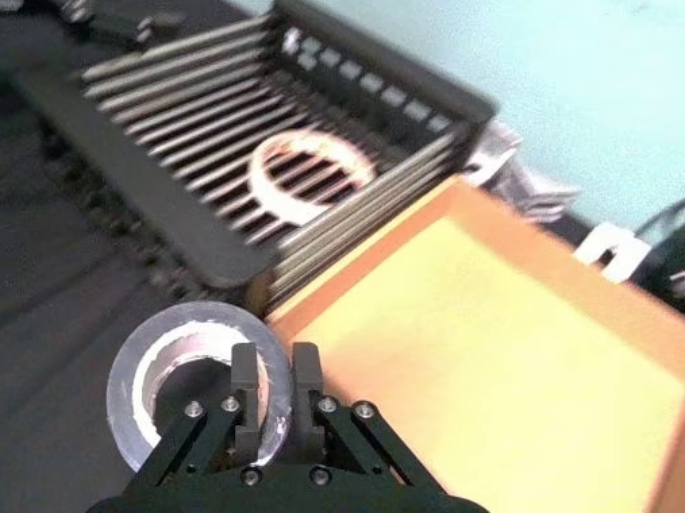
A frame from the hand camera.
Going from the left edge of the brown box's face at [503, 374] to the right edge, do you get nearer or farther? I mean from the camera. farther
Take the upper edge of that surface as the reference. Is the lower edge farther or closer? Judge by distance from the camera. closer
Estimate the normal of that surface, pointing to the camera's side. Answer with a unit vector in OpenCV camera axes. (0.25, -0.65, -0.72)
